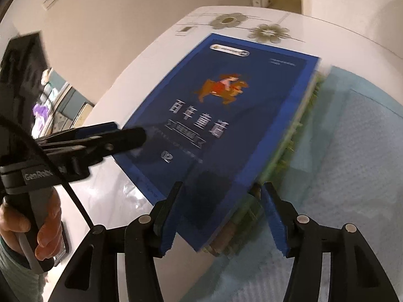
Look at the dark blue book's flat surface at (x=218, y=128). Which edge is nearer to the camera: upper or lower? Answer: the lower edge
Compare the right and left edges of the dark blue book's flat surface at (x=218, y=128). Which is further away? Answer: the left edge
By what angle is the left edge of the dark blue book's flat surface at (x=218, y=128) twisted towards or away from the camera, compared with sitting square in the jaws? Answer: away from the camera by 15 degrees
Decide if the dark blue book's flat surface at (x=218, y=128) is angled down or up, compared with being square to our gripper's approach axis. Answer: up
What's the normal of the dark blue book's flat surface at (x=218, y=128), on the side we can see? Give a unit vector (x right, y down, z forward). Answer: x=-0.36, y=-0.36, z=-0.86
